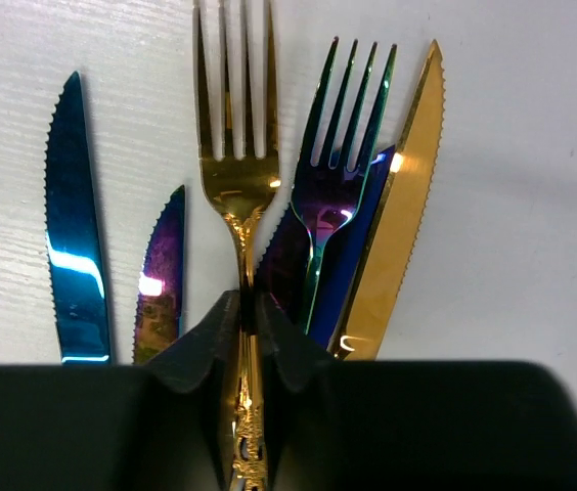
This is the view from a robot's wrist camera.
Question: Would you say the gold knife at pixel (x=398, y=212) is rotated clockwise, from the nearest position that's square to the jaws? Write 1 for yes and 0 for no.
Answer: 1

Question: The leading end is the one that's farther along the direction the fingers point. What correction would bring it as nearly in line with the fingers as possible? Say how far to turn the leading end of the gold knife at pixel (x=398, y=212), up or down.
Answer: turn it 59° down

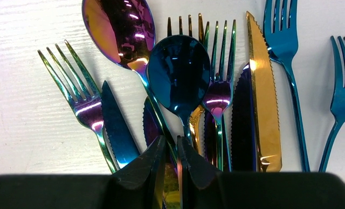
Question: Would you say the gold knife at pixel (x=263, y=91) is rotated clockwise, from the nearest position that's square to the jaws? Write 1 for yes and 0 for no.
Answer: 0

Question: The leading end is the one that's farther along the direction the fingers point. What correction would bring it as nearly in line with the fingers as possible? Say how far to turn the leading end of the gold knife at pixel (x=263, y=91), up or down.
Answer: turn it 52° down

